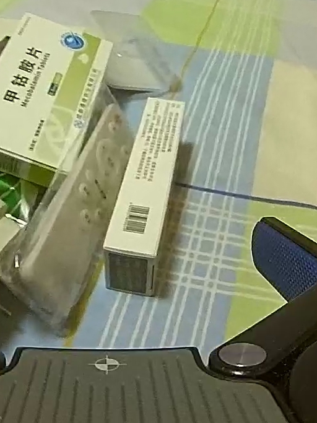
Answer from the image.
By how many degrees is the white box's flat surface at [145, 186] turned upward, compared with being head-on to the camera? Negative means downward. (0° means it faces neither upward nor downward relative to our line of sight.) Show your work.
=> Normal (right, down, forward): [0.05, -0.64, -0.77]
Result: 43
